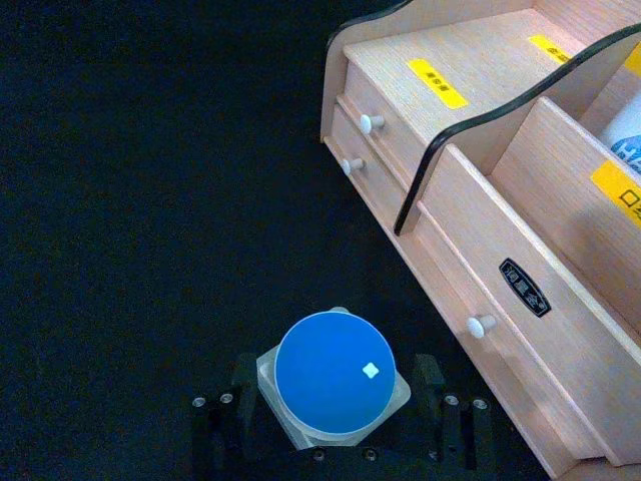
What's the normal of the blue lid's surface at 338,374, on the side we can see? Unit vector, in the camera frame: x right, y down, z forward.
x=0.03, y=-0.58, z=-0.81
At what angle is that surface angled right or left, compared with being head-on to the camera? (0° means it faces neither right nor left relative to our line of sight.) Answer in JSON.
{"direction": "right", "degrees": 4}
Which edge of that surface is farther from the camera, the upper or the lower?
upper
